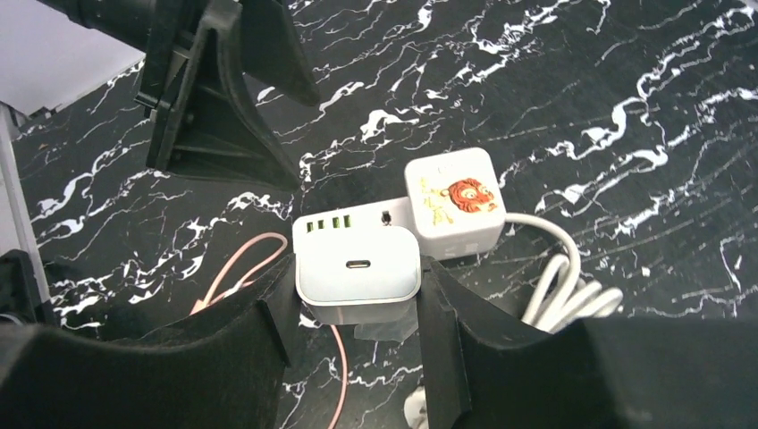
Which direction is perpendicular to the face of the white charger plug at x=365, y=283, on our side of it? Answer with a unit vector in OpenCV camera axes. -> x=0.05, y=-0.39, z=-0.92
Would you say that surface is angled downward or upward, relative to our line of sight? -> Upward.
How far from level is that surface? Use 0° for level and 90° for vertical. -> 12°.
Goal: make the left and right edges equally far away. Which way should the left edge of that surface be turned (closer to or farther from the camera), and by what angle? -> Turn it 1° farther from the camera.
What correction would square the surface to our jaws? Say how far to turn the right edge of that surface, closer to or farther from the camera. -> Turn it 2° closer to the camera.
